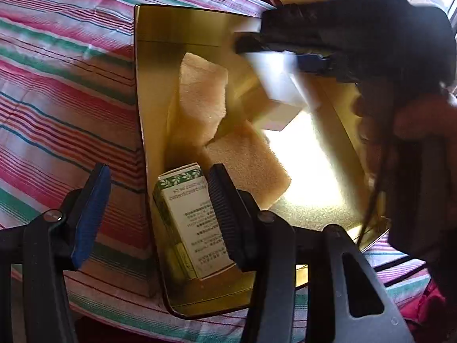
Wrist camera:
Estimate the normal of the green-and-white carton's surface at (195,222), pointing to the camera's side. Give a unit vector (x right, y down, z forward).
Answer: [0.36, -0.38, -0.85]
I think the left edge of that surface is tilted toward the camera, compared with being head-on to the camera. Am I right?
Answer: Yes.
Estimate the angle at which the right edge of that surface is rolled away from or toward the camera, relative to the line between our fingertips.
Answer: 6° away.
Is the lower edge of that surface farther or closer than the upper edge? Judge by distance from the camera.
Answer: Closer.
